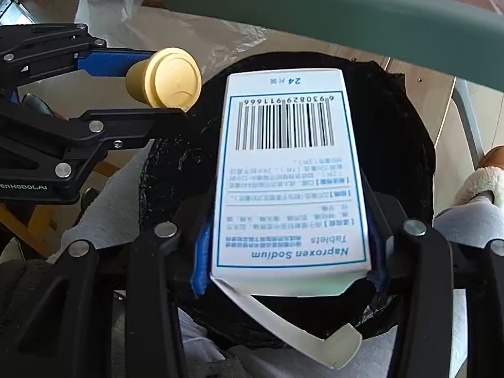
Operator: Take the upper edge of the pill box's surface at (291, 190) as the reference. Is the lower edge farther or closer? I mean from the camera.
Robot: Closer.
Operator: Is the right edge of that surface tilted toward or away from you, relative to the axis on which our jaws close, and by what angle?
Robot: 4° toward.
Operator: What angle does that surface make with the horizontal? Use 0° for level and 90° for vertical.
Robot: 11°.
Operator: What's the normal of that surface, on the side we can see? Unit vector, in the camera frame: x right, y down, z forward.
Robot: [-0.18, -0.34, -0.92]
